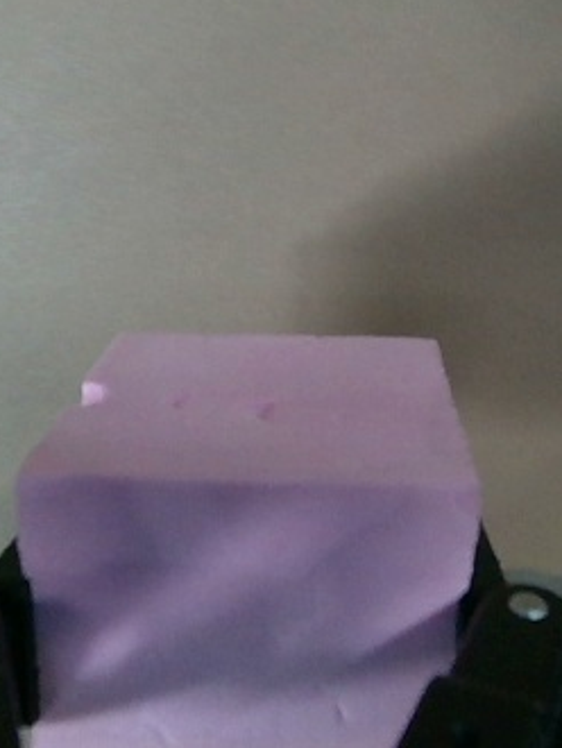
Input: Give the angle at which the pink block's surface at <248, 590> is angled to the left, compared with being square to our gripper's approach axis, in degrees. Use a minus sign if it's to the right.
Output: 1
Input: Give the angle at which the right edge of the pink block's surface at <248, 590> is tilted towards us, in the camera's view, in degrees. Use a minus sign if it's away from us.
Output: 6
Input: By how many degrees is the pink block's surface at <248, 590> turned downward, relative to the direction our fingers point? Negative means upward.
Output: 4
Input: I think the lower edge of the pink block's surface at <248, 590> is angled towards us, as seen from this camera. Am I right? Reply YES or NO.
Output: NO
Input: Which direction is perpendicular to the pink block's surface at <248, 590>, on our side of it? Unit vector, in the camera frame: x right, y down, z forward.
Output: [-0.05, 0.34, -0.94]
